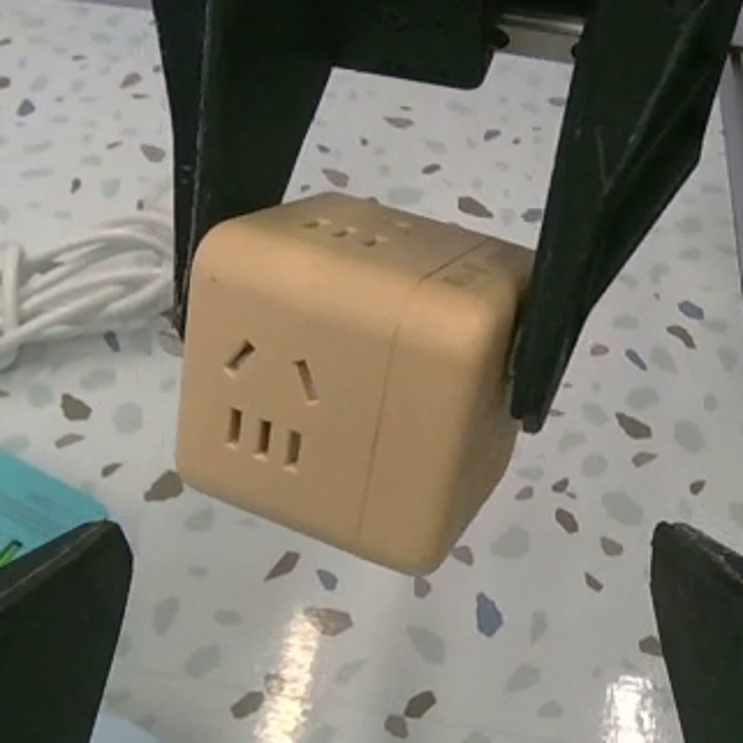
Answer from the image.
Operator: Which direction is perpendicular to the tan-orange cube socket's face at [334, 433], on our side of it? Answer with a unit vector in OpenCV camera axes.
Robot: x=-0.41, y=0.33, z=-0.85
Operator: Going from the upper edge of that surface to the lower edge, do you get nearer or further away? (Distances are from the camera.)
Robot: Further away
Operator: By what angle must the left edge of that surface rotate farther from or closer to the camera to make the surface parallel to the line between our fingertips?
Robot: Turn it closer to the camera by 21 degrees
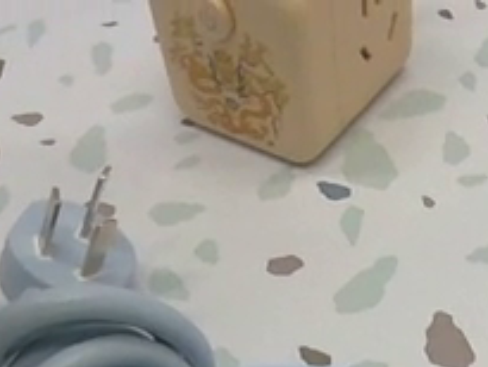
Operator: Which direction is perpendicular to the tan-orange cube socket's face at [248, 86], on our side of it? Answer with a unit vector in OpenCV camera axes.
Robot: x=-0.59, y=0.61, z=-0.53
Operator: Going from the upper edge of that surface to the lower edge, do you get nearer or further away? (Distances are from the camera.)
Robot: Further away
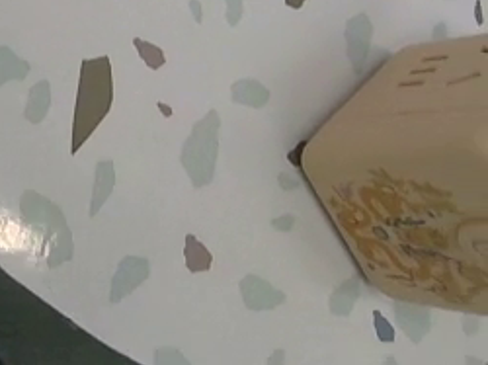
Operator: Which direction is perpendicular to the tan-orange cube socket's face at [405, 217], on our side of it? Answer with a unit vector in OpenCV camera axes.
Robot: x=-0.57, y=0.60, z=-0.56
